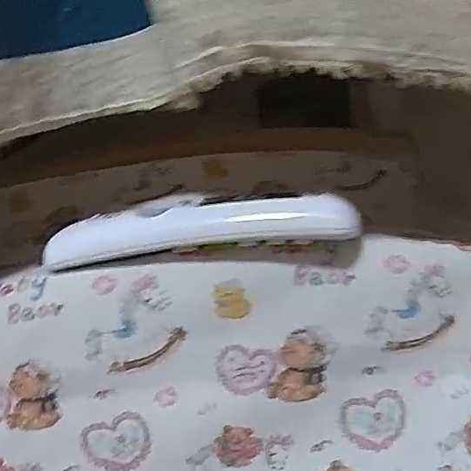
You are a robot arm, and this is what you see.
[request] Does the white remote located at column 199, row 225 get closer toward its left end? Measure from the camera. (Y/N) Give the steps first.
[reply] Ends: left column 38, row 252; right column 361, row 220
Axis, right to left (right, down, forward): x=-0.99, y=0.09, z=0.14
Result: N
